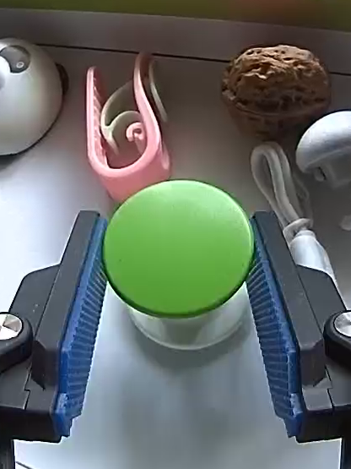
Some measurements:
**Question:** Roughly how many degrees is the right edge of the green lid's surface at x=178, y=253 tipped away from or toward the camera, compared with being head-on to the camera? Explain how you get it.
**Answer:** Normal (right, down, forward): [-0.14, -0.45, -0.88]
Result: toward by 8 deg

